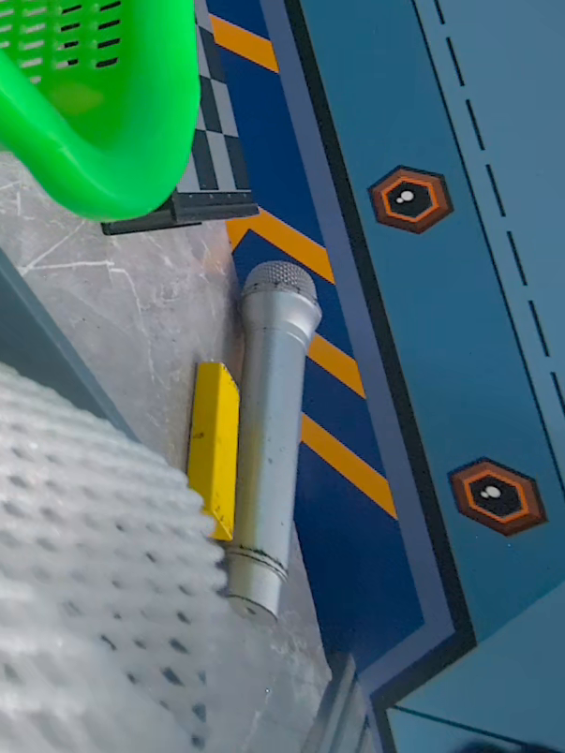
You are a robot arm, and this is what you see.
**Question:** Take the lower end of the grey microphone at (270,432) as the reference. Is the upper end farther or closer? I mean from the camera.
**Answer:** Farther.

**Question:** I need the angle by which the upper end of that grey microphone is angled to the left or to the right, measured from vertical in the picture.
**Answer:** Right by 4 degrees.

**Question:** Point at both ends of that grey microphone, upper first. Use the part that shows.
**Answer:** (282,261) and (256,621)

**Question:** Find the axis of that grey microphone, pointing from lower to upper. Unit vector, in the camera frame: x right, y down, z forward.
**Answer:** (0.11, -0.82, 0.57)

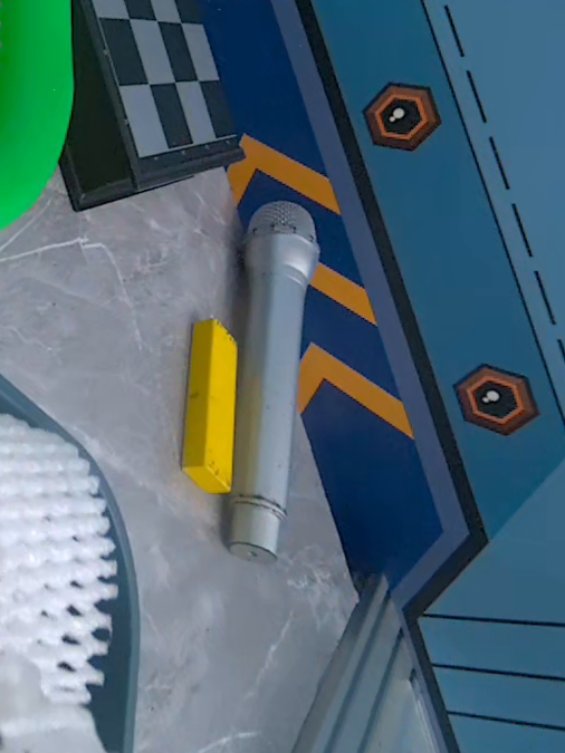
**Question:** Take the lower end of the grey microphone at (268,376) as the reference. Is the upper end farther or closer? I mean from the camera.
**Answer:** Farther.

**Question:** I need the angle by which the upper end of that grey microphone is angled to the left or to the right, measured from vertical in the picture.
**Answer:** Right by 5 degrees.

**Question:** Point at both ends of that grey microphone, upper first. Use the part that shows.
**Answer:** (283,202) and (252,560)

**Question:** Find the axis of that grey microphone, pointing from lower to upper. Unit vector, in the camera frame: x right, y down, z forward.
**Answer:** (0.10, -0.86, 0.49)

